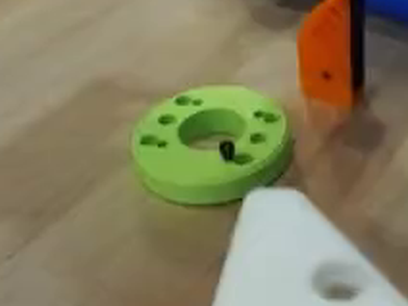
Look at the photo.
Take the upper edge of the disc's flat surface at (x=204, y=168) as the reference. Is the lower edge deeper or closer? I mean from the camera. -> Closer.
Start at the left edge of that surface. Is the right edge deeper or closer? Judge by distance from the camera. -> Closer.
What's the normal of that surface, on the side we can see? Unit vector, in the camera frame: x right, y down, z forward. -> (-0.15, -0.74, -0.66)
